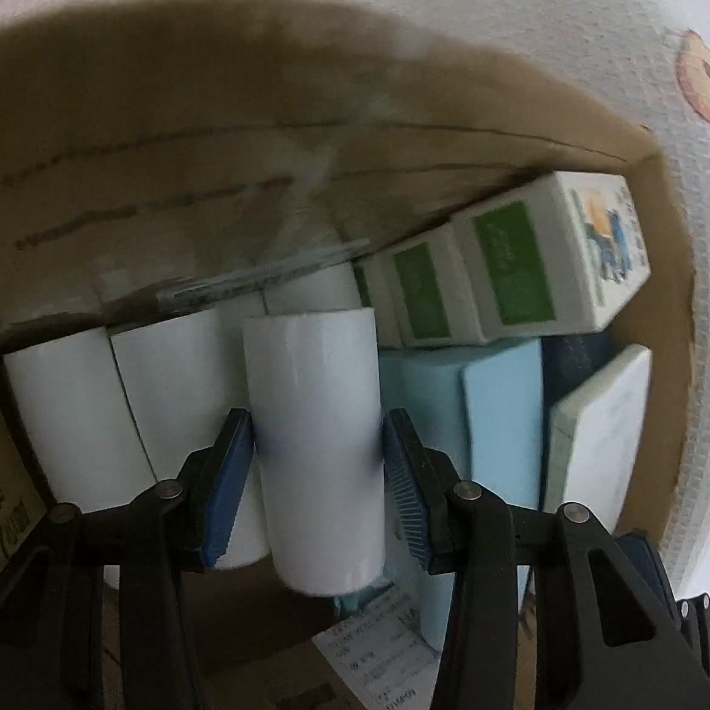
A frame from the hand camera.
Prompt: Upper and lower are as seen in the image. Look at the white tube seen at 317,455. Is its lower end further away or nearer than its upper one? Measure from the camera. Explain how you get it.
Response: Ends: lower 331,595; upper 304,313
Axis, upper to lower (right, down, forward): (0.07, 0.99, 0.14)
Result: further away

